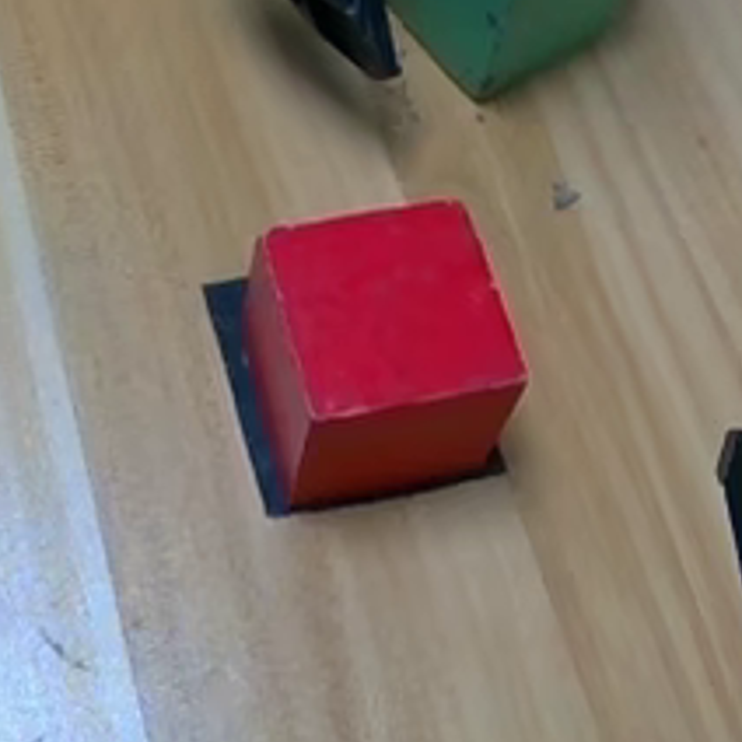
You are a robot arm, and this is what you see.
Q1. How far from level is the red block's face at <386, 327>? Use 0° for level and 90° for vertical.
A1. 2 degrees.

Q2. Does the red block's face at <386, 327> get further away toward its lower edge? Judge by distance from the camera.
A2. No.

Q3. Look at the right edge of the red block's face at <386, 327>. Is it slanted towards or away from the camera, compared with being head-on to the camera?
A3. Away from the camera.

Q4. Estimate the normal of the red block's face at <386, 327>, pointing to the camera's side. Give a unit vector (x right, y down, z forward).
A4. x=0.16, y=-0.45, z=-0.88

